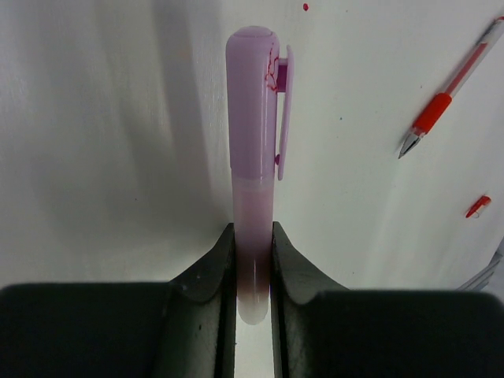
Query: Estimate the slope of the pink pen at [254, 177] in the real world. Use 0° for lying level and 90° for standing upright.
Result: 2 degrees
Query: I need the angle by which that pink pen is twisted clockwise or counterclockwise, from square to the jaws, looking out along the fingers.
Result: Clockwise by 2 degrees
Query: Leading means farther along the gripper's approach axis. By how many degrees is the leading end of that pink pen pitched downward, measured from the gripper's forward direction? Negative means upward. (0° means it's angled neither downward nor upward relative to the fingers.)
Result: -71
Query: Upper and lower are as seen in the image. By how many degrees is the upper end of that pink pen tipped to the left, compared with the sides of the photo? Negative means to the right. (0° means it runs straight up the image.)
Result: -1
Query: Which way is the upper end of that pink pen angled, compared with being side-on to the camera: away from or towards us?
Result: Towards us
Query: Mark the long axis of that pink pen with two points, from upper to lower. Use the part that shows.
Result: [257, 26] and [251, 324]
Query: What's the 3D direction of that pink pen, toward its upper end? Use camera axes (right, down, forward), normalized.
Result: x=0.01, y=-0.86, z=-0.52
